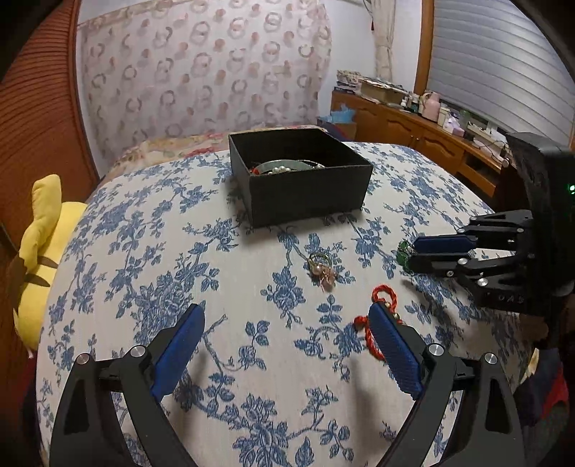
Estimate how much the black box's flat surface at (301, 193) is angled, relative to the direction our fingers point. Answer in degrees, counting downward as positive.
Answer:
33
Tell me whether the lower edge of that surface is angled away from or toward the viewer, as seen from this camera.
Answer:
Away
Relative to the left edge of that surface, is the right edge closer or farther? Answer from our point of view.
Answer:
Farther
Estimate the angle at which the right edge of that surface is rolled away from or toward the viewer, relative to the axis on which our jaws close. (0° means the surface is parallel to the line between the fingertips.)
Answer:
20° away
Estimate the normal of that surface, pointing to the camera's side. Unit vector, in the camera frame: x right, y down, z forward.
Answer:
(0.34, 0.67, -0.66)
